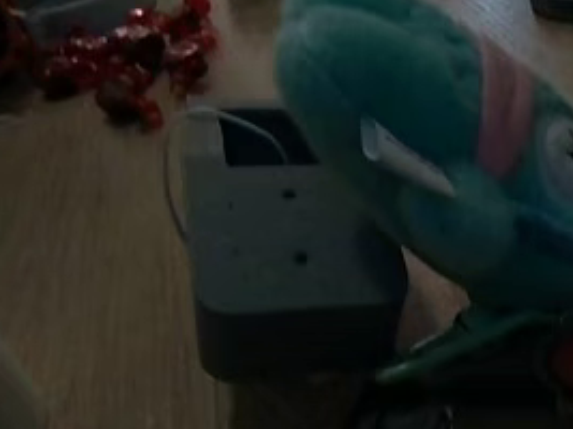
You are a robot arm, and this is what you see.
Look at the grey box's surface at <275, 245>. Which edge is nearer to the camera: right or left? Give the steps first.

Normal (right, down, forward): [-0.10, -0.70, -0.70]
Result: right

